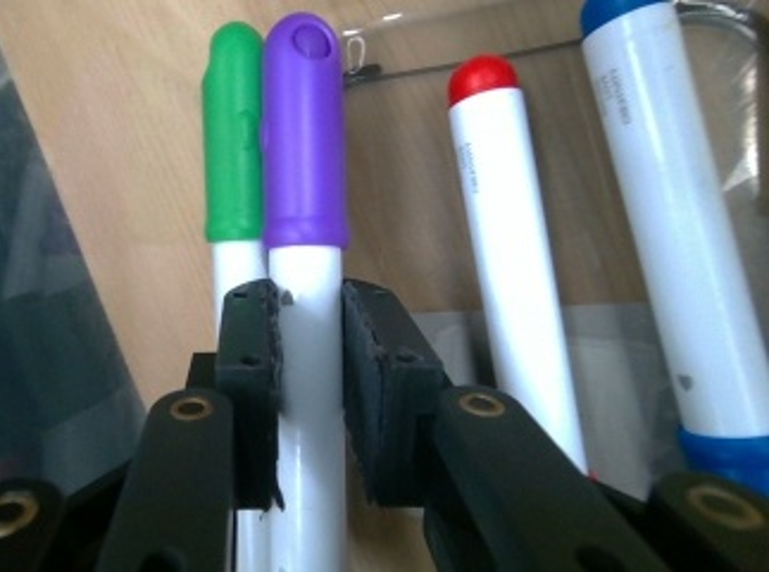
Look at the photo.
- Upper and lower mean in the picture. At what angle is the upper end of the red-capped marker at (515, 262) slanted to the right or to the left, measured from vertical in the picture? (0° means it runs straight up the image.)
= To the left by 12 deg
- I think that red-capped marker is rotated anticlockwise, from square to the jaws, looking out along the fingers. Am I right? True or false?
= True
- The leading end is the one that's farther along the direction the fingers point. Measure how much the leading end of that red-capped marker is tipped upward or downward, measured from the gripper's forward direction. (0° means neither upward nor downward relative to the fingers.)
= Upward by 69 deg
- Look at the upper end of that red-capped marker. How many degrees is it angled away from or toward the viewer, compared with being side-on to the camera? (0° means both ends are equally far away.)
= Away from the viewer by 1 deg
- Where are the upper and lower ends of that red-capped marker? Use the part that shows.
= (472, 57) and (559, 473)
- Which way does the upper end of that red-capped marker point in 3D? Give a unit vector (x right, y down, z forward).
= x=-0.19, y=-0.98, z=0.02
